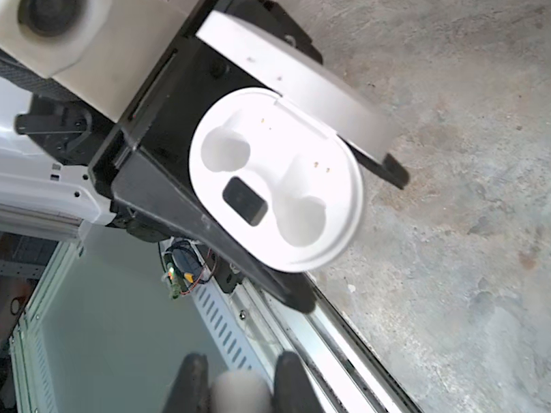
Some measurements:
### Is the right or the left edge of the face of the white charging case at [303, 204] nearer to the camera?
The right edge.

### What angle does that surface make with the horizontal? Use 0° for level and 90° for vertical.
19 degrees.

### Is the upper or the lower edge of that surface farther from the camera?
The upper edge.

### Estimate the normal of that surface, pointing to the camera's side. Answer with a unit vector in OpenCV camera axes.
(-0.39, -0.15, -0.91)

